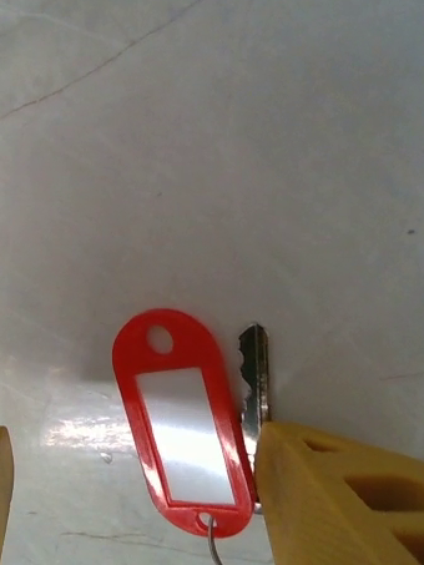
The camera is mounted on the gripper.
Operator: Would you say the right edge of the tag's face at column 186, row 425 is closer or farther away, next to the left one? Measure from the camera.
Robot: closer
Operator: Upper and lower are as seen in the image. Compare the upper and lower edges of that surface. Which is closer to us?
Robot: upper
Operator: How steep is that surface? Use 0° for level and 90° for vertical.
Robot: 2 degrees
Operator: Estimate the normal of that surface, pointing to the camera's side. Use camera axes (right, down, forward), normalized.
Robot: [-0.21, 0.29, -0.94]
